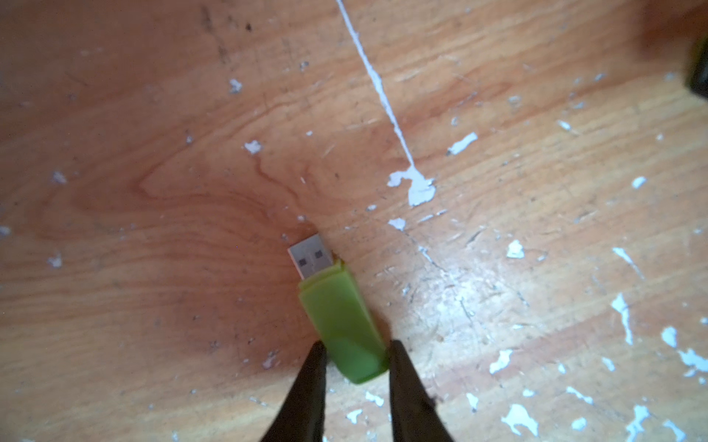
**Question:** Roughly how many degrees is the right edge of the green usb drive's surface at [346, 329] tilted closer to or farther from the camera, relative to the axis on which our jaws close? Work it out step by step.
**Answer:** Normal (right, down, forward): (-0.01, 0.19, -0.98)
Line between the fingertips: (1.00, 0.00, -0.02)
Result: 0 degrees

